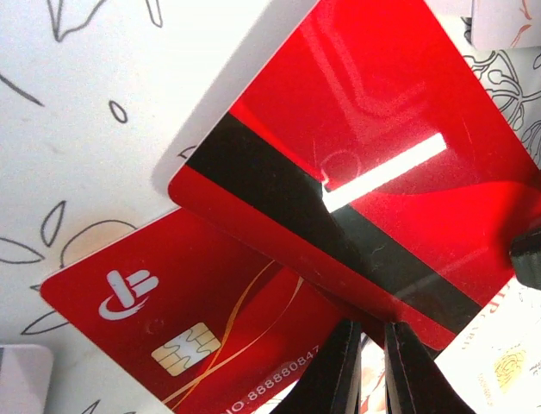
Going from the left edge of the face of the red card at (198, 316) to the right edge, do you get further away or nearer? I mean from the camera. Further away.
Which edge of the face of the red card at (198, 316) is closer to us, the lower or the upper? Upper.
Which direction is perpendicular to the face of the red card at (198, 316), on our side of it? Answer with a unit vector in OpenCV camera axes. (0.27, 0.34, -0.90)
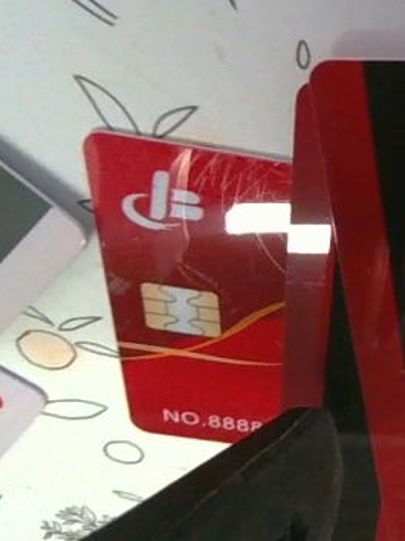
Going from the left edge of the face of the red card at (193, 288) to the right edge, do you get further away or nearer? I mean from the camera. Nearer.
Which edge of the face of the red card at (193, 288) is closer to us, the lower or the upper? Upper.
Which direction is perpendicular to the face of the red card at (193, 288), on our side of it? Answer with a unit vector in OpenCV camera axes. (-0.42, 0.54, -0.73)
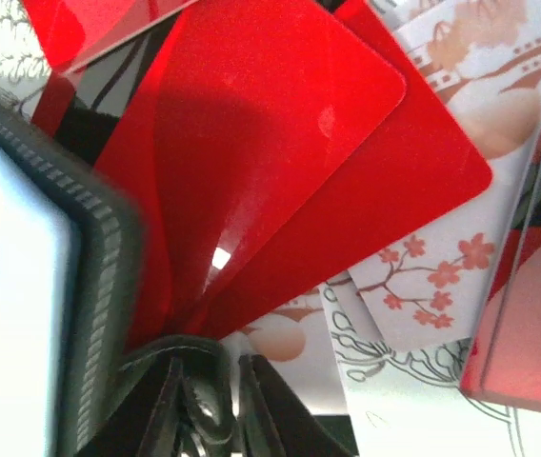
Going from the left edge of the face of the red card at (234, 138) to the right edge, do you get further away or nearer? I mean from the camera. Nearer.
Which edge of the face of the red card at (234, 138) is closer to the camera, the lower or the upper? Upper.
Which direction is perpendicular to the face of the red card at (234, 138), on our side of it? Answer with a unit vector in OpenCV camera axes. (-0.19, 0.36, -0.91)
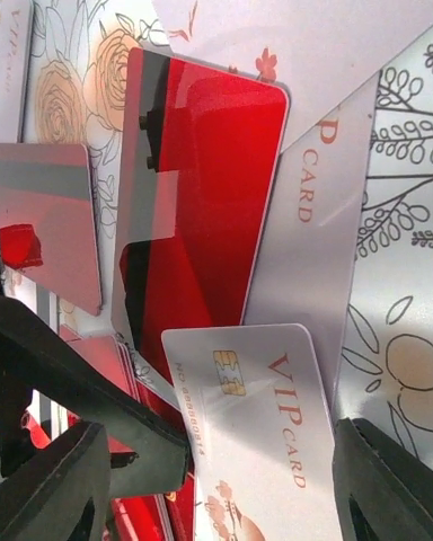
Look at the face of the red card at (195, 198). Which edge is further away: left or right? Left.
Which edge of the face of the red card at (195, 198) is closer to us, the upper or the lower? Upper.
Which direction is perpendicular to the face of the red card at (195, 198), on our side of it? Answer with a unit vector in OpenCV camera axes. (-0.74, 0.19, -0.64)
